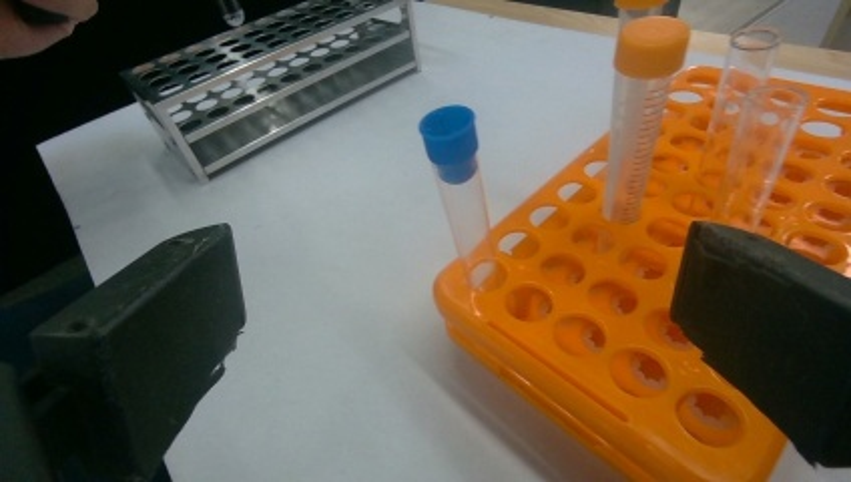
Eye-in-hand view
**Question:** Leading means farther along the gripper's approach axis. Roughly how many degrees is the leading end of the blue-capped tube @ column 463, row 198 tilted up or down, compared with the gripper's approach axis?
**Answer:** 56 degrees down

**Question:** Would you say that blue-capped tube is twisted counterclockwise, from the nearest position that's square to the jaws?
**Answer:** yes

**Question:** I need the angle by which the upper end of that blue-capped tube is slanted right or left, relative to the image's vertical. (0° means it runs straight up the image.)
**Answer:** 13 degrees left

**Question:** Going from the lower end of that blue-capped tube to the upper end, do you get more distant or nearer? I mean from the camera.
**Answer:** nearer

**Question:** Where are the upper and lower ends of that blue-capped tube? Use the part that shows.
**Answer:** column 442, row 107 and column 484, row 287

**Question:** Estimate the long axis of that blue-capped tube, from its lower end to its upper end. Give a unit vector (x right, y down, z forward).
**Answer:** x=-0.22, y=-0.60, z=-0.77

